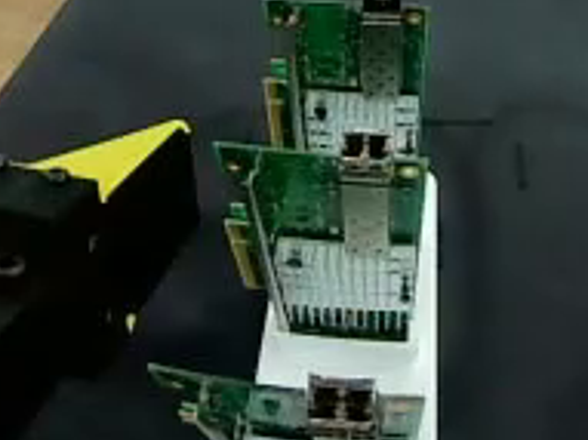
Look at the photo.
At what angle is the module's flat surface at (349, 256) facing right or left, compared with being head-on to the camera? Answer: left by 6 degrees
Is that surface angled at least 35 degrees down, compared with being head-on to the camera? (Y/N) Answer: Y
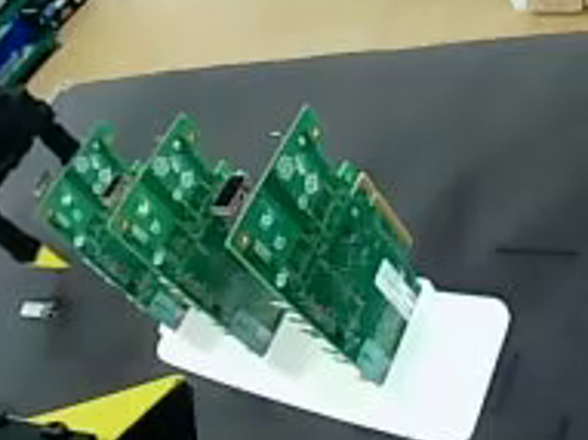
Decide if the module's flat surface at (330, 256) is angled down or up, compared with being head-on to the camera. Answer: down
